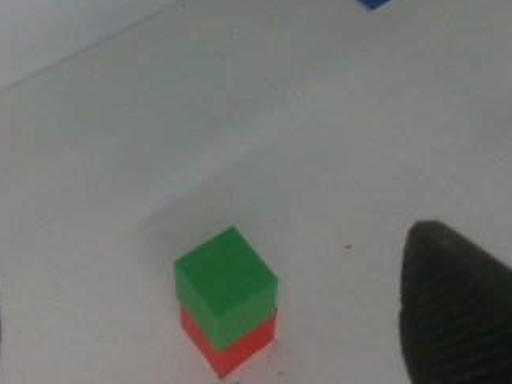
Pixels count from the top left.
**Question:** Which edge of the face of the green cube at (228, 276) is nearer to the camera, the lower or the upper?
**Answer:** lower

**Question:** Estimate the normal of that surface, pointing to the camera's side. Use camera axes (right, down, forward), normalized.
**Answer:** (0.01, -0.59, -0.81)

